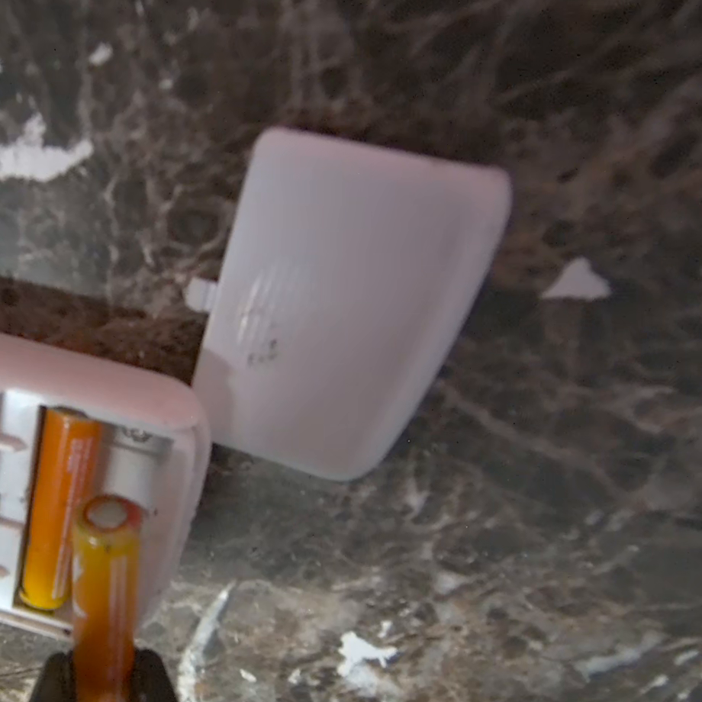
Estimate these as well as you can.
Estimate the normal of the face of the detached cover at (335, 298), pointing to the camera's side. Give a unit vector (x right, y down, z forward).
[0.18, 0.39, -0.90]
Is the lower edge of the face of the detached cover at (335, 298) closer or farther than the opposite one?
farther
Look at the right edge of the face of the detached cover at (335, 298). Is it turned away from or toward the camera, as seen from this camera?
away from the camera
